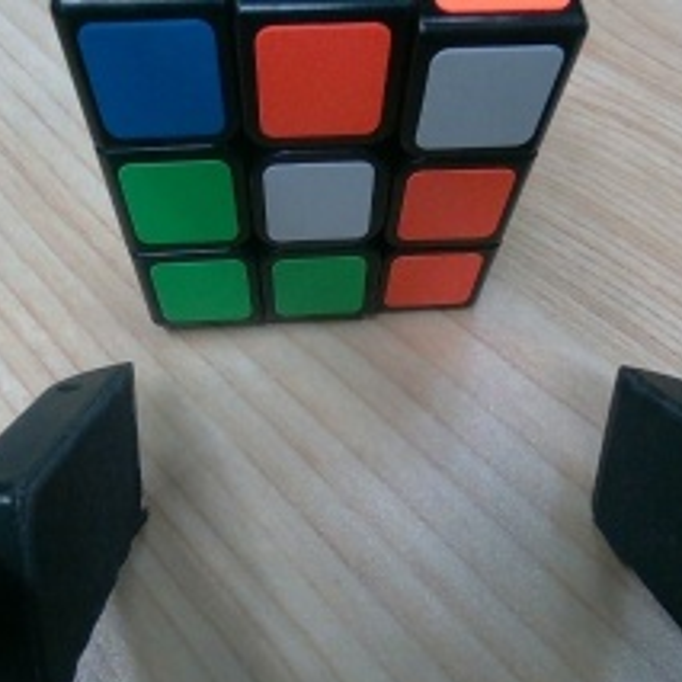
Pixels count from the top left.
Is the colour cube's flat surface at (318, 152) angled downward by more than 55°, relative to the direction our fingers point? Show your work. Normal (right, down, forward): (0.08, 0.83, -0.55)
Fingers: (-0.06, -0.25, 0.97)
Result: no
